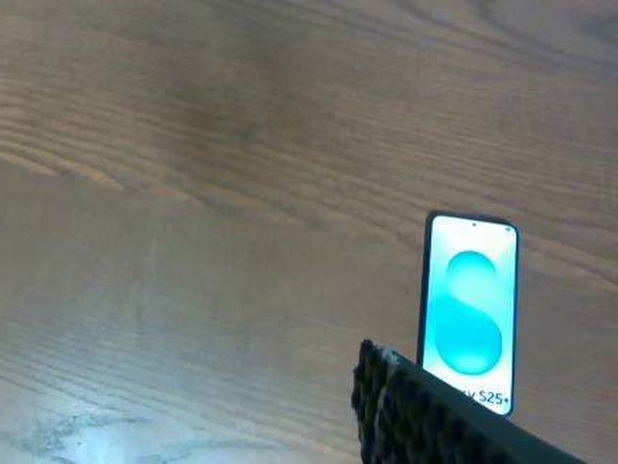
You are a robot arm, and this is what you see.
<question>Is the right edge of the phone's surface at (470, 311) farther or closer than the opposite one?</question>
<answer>farther</answer>
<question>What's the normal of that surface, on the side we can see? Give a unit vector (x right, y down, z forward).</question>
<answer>(0.27, -0.13, -0.96)</answer>
